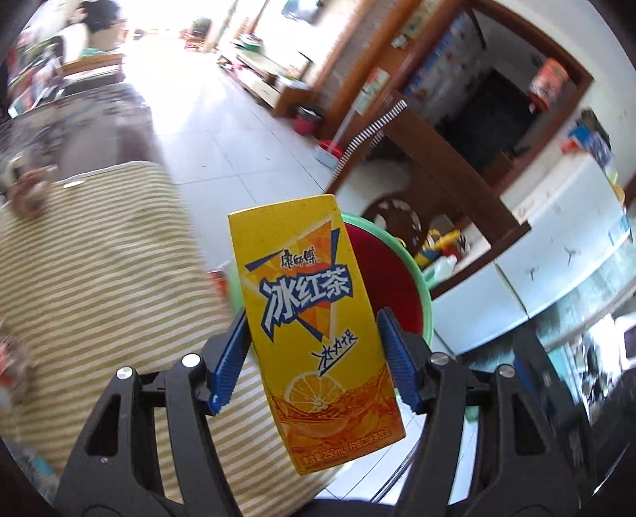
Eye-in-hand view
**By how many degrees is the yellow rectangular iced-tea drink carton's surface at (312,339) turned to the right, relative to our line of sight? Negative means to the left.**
6

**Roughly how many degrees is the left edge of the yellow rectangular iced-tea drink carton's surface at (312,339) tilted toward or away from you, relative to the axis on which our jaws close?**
Toward by 6 degrees

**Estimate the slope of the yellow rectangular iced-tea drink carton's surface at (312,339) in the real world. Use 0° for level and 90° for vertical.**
26 degrees

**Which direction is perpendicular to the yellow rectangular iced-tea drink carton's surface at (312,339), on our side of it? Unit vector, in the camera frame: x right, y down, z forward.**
x=0.13, y=-0.25, z=-0.96

